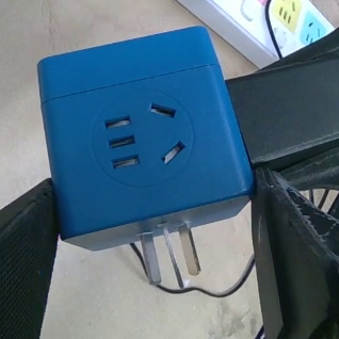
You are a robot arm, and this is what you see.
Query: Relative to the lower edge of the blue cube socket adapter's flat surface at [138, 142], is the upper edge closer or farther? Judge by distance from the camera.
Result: Farther.
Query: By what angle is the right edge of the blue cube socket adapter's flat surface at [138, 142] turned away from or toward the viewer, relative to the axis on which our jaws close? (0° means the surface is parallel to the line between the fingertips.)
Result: Away from the viewer by 4 degrees.
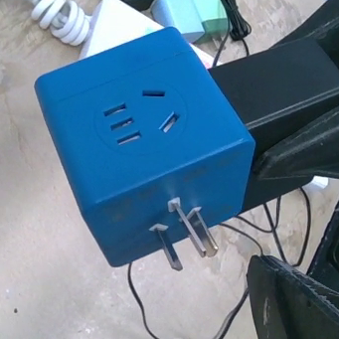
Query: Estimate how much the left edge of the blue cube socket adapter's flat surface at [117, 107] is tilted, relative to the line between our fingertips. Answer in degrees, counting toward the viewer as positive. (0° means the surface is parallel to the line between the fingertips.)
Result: -4
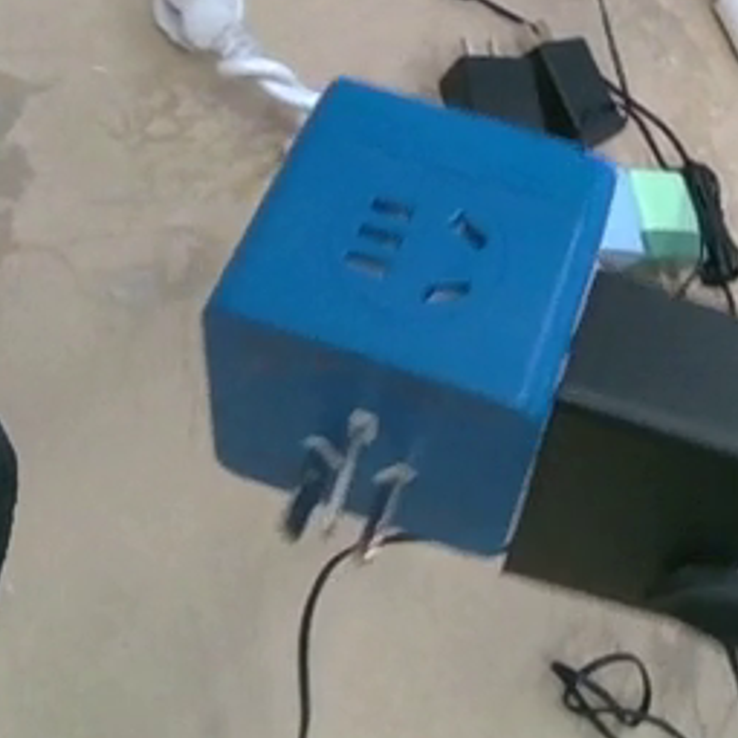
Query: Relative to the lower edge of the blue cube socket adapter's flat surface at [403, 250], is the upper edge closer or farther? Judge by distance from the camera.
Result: Farther.
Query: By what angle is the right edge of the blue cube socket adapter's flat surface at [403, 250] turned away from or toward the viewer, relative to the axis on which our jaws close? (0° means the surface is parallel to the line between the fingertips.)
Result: Away from the viewer by 7 degrees.
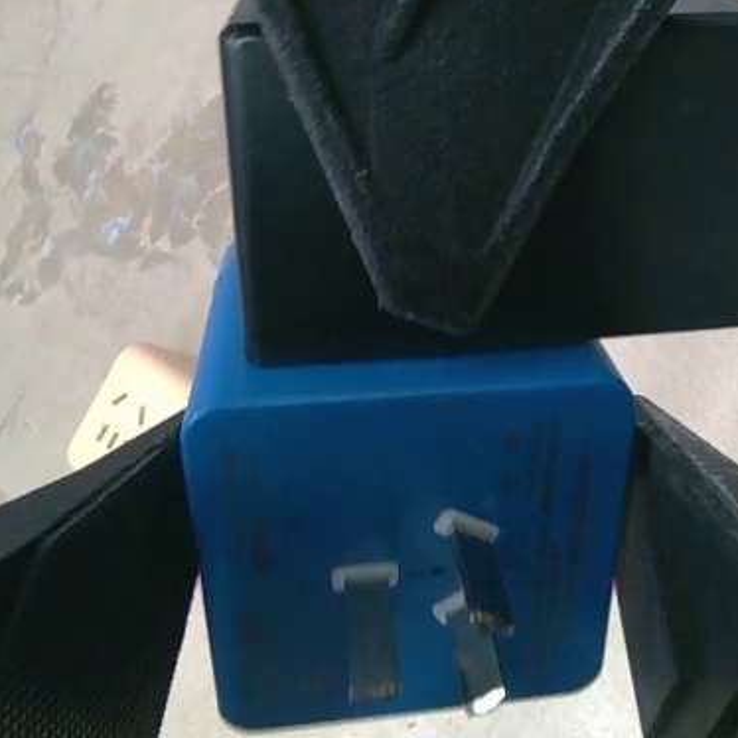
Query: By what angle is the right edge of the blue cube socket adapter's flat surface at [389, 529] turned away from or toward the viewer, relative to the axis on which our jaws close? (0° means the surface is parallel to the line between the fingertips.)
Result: Away from the viewer by 7 degrees.
